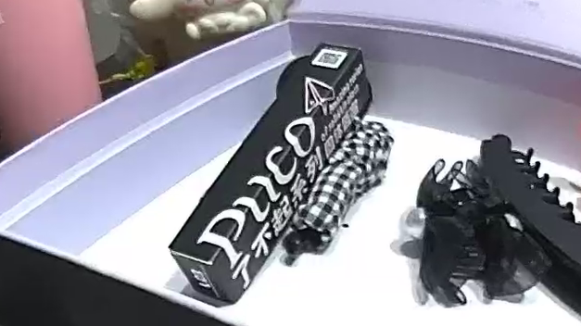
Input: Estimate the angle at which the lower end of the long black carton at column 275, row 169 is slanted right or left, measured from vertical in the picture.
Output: 35 deg left.
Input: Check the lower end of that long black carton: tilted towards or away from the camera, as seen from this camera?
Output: Towards the camera.
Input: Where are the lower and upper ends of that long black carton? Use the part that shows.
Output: column 192, row 292 and column 361, row 51
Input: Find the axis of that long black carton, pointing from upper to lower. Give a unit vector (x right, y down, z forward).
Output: (-0.46, 0.68, -0.57)
